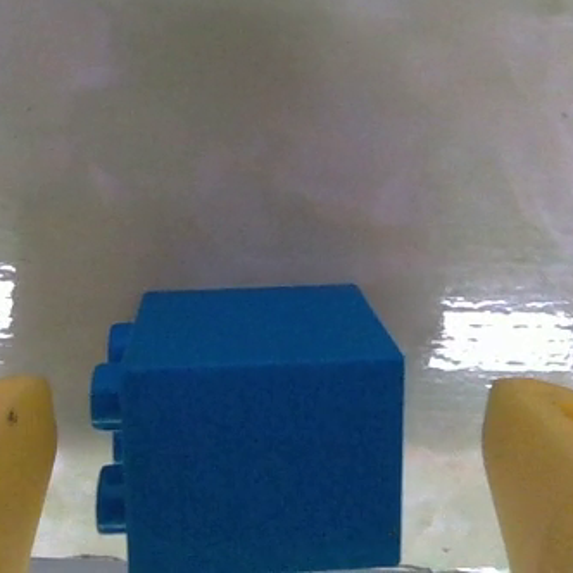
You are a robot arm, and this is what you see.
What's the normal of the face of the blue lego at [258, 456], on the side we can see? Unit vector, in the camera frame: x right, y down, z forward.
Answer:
(0.11, 0.27, -0.96)
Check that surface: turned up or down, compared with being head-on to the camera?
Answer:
Down
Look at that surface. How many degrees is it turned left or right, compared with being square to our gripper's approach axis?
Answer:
Right by 6°
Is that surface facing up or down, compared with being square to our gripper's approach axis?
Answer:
Up
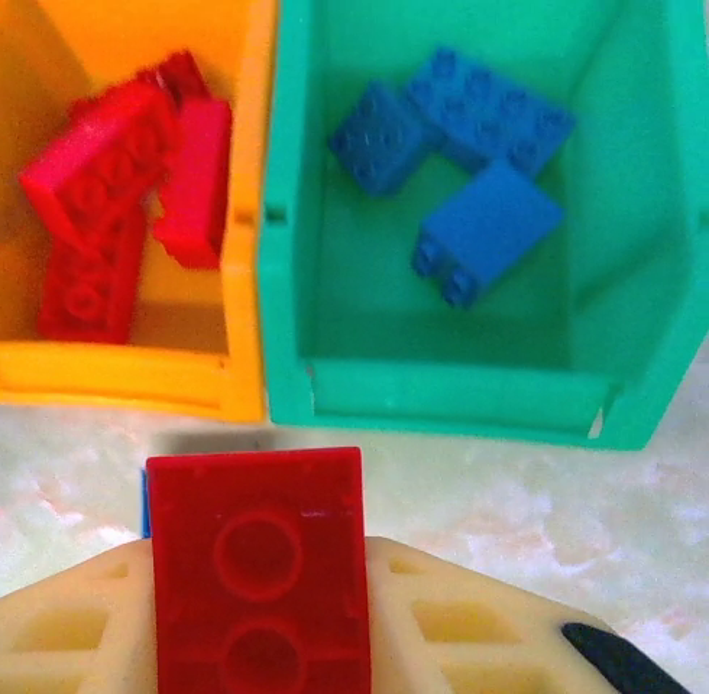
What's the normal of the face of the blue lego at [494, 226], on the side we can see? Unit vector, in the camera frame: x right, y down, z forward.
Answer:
(-0.01, -0.22, -0.98)
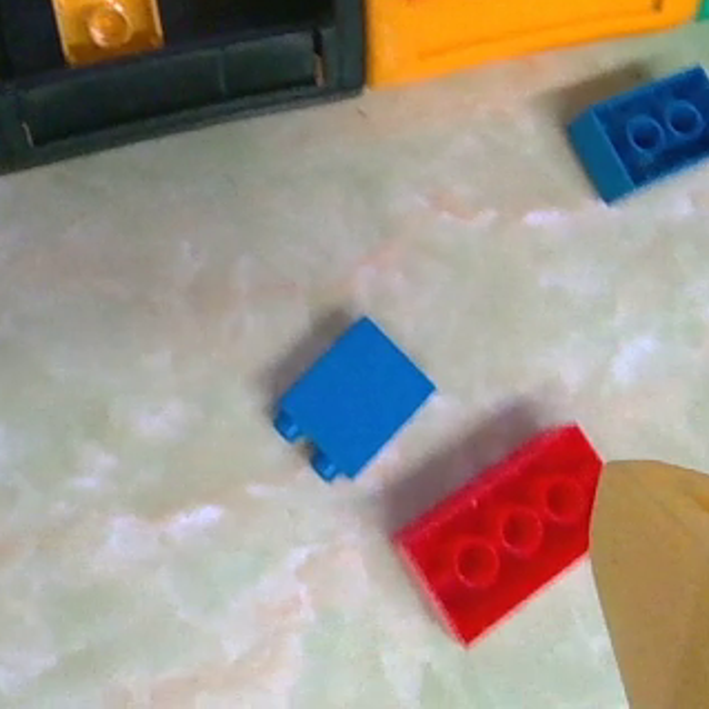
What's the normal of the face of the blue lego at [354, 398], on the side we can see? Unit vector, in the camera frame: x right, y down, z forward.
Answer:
(0.19, -0.11, -0.98)
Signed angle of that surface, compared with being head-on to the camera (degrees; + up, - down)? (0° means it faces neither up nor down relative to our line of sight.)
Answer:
4
